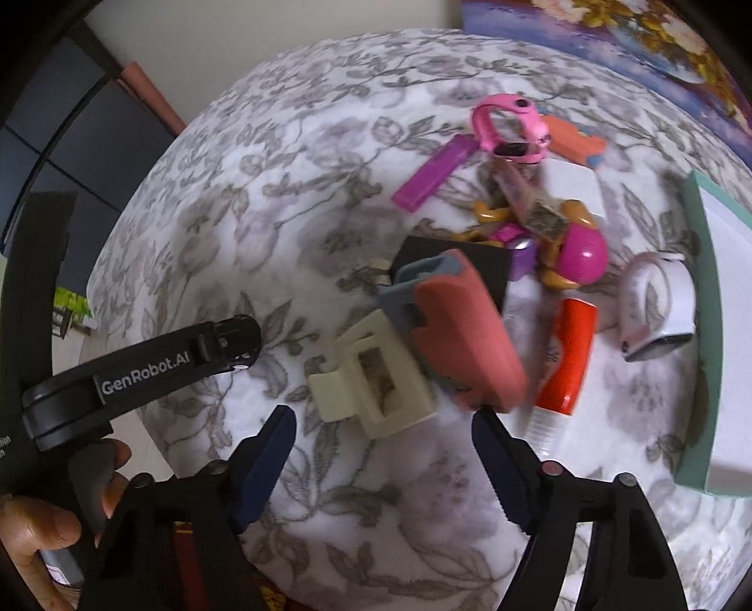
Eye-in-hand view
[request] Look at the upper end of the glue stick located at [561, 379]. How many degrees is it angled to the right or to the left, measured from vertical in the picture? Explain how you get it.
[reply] Ends: upper [578, 299]; lower [535, 457]
Result: Right by 15 degrees.
